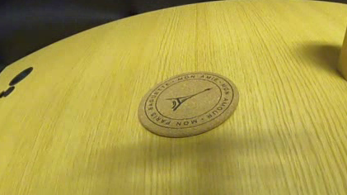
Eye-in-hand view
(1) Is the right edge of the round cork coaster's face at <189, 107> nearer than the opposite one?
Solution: yes
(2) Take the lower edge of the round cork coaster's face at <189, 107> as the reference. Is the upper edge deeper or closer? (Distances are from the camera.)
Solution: deeper
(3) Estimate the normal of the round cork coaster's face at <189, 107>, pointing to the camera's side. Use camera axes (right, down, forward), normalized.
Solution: (-0.24, -0.74, -0.63)
